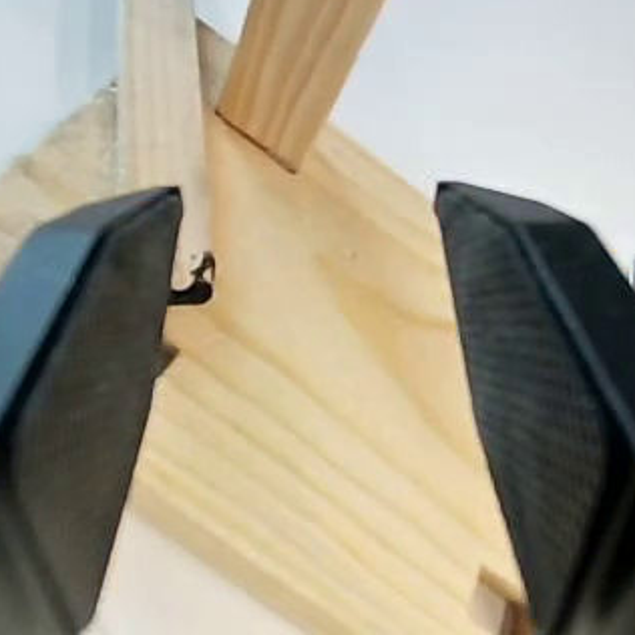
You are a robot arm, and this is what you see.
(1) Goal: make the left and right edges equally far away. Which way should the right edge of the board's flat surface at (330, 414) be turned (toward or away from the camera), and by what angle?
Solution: Turn it toward the camera by 29 degrees.
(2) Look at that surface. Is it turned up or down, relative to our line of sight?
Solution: Up.
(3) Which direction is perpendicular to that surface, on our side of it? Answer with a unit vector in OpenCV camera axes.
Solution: x=0.46, y=-0.28, z=-0.84
